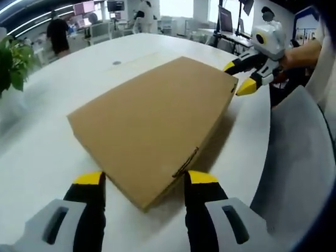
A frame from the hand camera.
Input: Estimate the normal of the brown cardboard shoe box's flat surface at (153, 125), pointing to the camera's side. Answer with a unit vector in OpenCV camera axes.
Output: (0.10, -0.64, -0.76)
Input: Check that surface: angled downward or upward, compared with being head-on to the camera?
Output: upward
